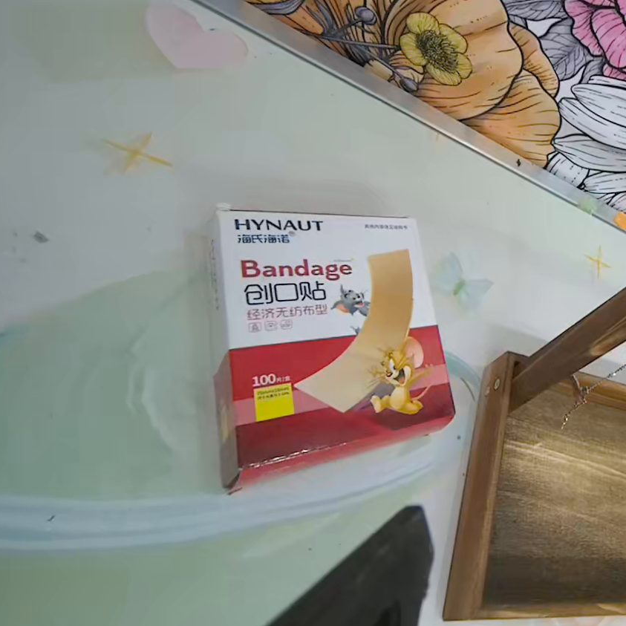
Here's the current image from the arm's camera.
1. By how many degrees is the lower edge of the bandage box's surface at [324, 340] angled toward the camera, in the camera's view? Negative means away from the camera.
21
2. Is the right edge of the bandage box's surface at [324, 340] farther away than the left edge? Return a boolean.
true
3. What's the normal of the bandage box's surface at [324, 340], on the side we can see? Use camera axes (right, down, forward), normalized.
[0.21, -0.38, -0.90]
